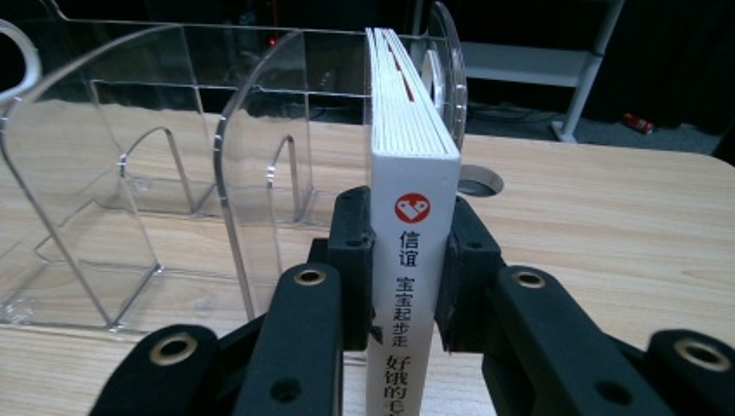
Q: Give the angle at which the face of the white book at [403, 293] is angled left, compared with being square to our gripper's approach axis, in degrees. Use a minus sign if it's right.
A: -2
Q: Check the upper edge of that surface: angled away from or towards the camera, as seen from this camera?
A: Towards the camera.
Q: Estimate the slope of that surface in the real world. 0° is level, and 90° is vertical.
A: 76 degrees.
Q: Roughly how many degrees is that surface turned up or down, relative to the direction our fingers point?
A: 7 degrees down.
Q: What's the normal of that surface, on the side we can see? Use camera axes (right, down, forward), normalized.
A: [0.03, 0.43, -0.90]
